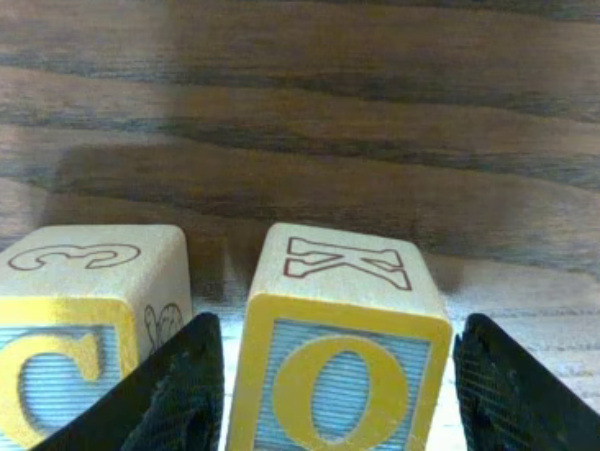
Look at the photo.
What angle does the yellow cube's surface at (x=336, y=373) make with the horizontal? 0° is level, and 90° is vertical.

2 deg

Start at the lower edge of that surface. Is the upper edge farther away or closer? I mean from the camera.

closer

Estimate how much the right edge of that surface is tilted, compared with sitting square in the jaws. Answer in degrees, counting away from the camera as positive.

2

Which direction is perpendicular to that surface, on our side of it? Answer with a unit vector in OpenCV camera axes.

x=-0.04, y=0.29, z=-0.96

